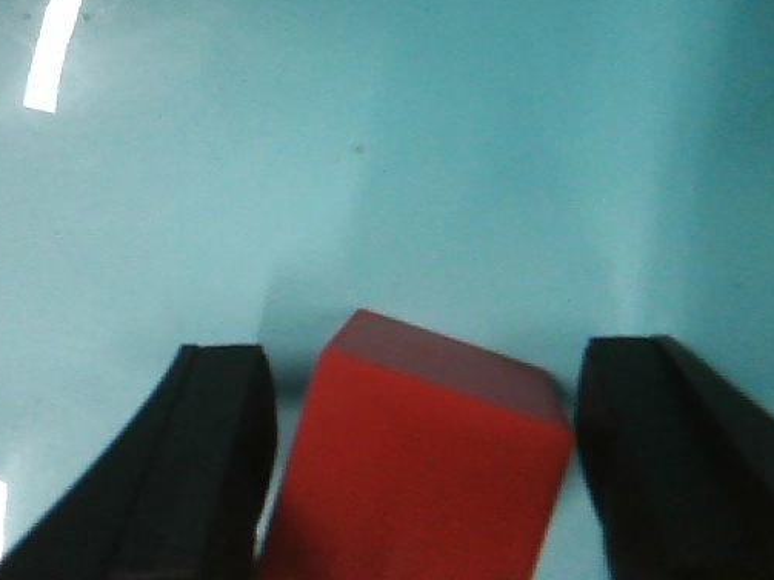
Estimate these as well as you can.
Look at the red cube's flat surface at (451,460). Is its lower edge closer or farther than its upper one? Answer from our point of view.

Farther

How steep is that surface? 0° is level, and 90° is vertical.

1 deg

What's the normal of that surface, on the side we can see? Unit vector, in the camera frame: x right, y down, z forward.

(-0.12, 0.10, -0.99)

